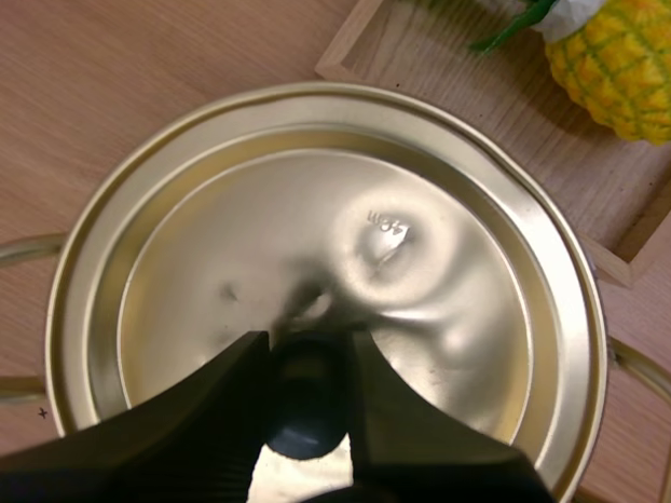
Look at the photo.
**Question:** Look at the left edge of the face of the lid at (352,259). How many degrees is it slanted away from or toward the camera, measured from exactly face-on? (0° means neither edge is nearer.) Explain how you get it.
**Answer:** Normal (right, down, forward): [-0.12, 0.14, -0.98]
Result: away from the camera by 5 degrees

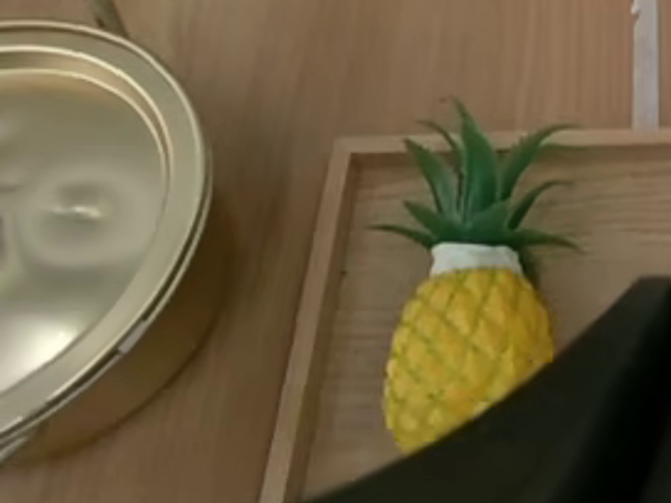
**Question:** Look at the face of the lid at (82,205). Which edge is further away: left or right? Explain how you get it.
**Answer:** Normal (right, down, forward): [-0.27, -0.43, -0.86]
Result: the left edge

